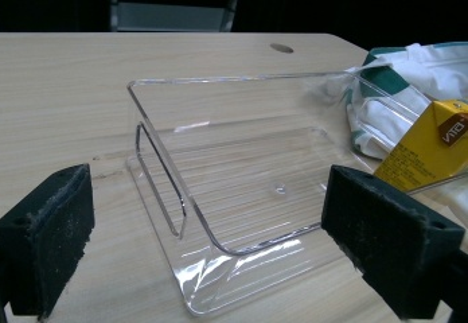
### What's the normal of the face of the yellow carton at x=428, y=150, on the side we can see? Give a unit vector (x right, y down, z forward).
x=-0.81, y=0.29, z=-0.50

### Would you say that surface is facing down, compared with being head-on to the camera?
yes

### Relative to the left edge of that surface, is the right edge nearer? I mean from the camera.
yes

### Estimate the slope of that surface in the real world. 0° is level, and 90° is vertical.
84 degrees

